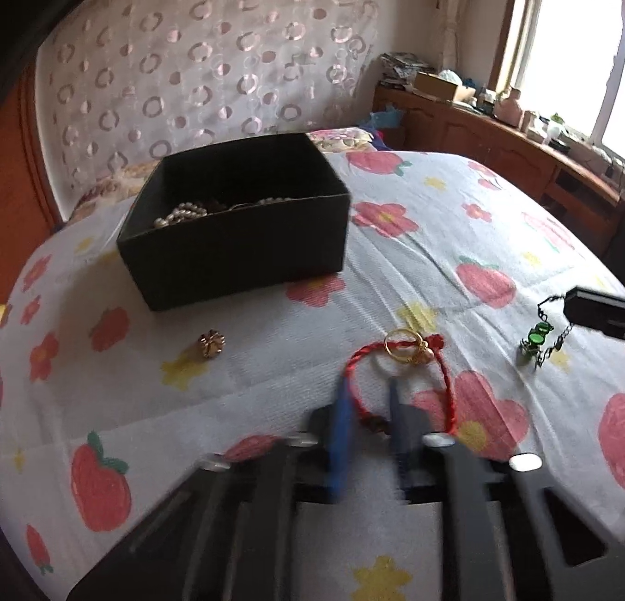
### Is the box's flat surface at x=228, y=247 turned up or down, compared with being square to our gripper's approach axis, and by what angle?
40° down.

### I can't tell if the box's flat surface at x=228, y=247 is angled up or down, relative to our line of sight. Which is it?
Down.

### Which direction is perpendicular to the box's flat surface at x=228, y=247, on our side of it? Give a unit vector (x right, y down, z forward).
x=0.25, y=0.74, z=-0.63

